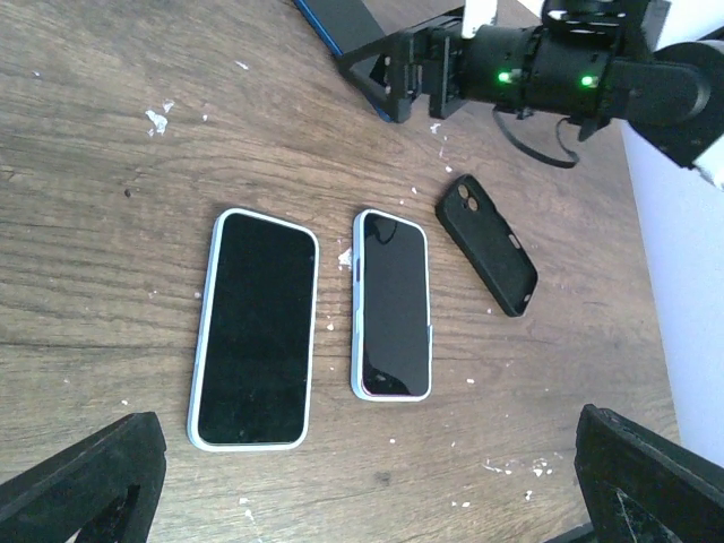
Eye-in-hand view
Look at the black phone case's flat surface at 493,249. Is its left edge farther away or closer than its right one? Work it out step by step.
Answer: Normal (right, down, forward): x=0.60, y=-0.23, z=-0.77
Result: Closer.
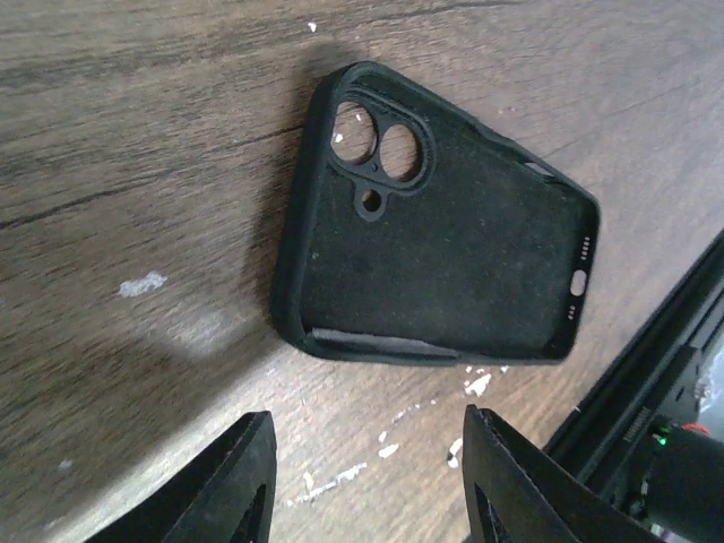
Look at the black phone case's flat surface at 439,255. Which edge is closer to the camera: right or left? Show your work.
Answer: Normal (right, down, forward): x=0.62, y=0.12, z=-0.78
Result: The left edge.
